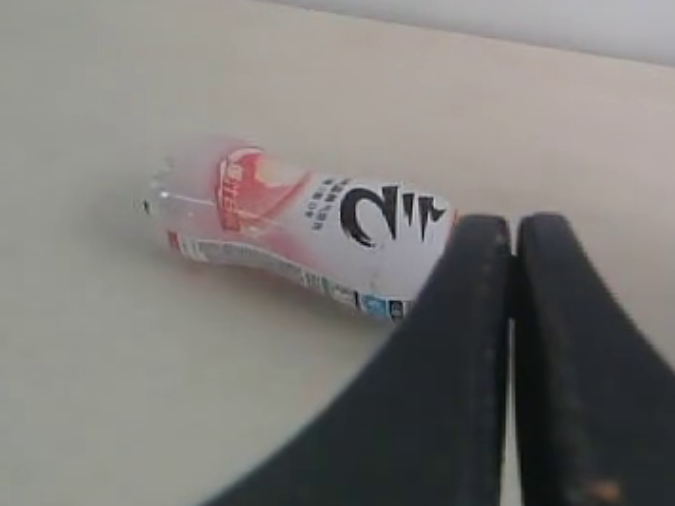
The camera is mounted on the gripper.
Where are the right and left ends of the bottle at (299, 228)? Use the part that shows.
(440, 273) and (151, 182)
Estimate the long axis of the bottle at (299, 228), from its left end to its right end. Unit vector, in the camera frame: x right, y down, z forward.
x=0.83, y=0.28, z=-0.48
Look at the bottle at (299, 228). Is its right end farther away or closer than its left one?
closer
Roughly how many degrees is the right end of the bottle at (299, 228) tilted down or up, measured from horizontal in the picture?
18° down
